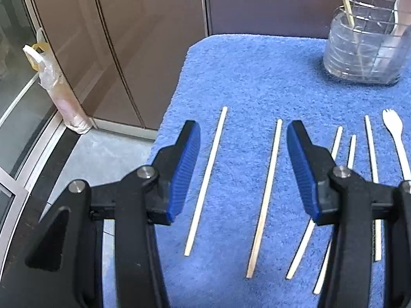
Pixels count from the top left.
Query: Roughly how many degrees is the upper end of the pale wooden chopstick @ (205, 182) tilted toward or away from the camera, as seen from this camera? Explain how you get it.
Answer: Ends: upper (225, 106); lower (186, 256)
Axis, lower to upper (right, down, forward): [0.25, -0.85, 0.46]
Result: 23° away from the camera
